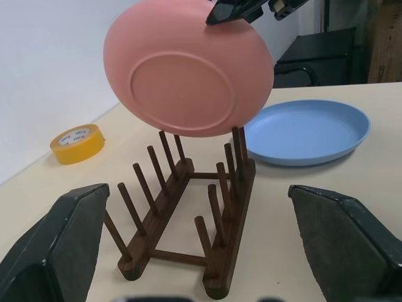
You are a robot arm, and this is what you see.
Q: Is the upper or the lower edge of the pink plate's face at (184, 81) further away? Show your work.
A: Normal (right, down, forward): x=-0.18, y=0.78, z=-0.60
Result: lower
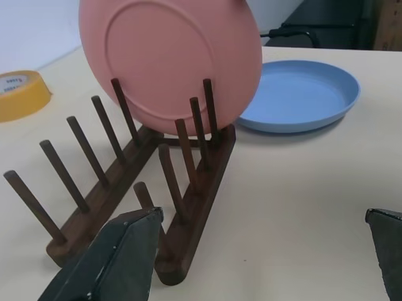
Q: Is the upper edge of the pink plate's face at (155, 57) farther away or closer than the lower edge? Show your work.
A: Normal (right, down, forward): x=-0.25, y=0.56, z=-0.79
Result: closer
